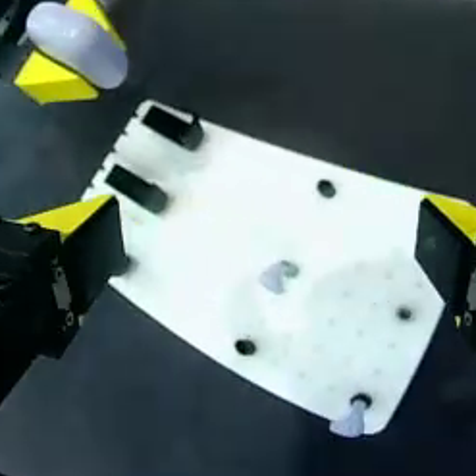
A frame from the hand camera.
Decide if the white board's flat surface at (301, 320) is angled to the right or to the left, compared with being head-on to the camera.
Left.

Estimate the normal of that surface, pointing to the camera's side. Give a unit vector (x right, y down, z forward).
x=-0.40, y=-0.24, z=-0.88

